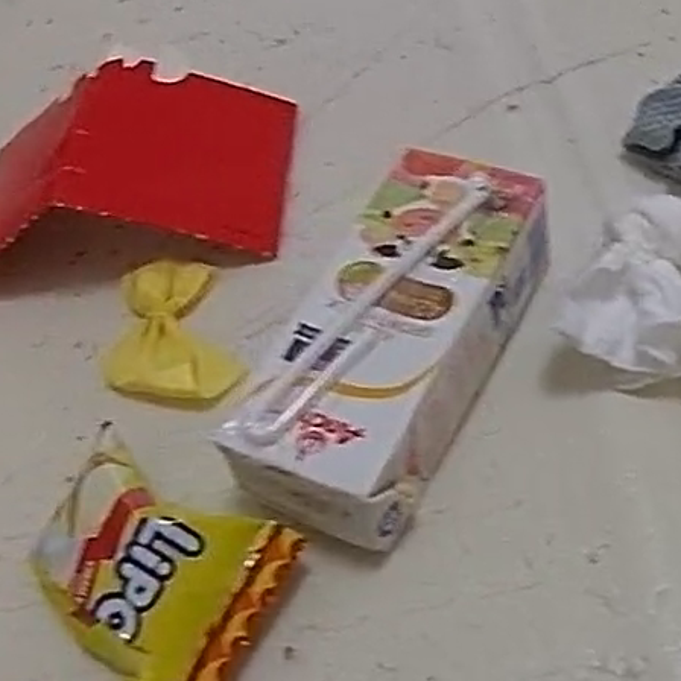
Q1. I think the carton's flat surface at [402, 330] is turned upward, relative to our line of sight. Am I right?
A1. Yes.

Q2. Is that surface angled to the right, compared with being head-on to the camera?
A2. No.

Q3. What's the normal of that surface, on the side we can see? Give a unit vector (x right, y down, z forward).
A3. (-0.19, -0.57, -0.80)

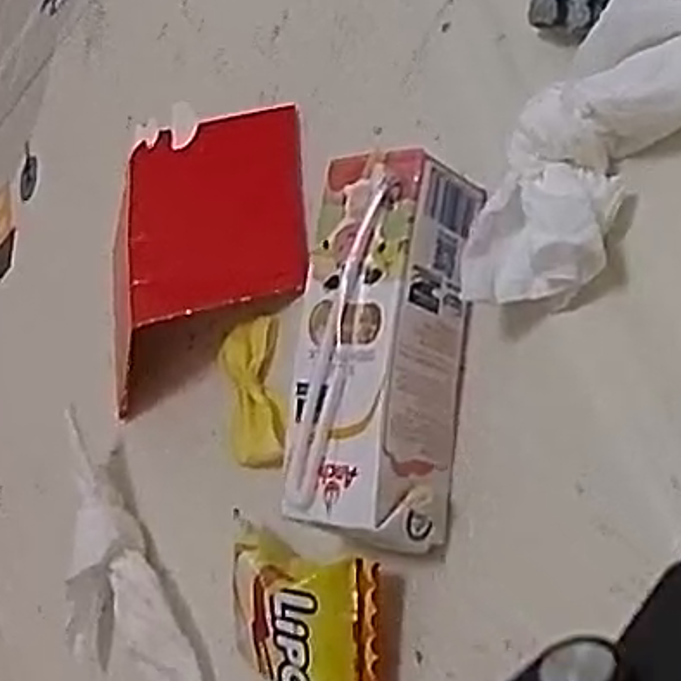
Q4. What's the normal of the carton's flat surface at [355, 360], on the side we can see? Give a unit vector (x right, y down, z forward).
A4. (-0.68, -0.25, -0.69)

